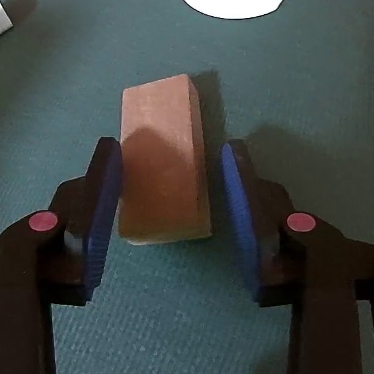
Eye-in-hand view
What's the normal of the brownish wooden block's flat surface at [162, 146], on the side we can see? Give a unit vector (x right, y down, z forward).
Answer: [-0.15, -0.37, -0.92]
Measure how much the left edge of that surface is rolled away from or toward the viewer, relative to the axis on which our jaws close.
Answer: Away by 11°
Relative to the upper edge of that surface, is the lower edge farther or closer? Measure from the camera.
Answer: Closer
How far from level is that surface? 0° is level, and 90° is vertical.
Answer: 2°
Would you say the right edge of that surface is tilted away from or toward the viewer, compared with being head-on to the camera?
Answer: Toward
